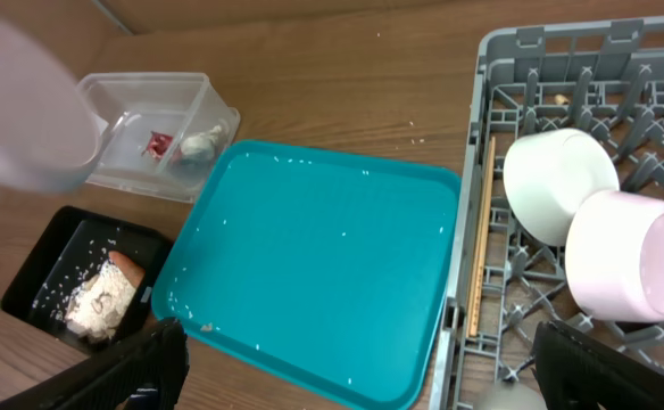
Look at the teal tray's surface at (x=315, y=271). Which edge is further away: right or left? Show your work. Normal (right, down, forward): (-0.37, -0.41, -0.83)
Result: Left
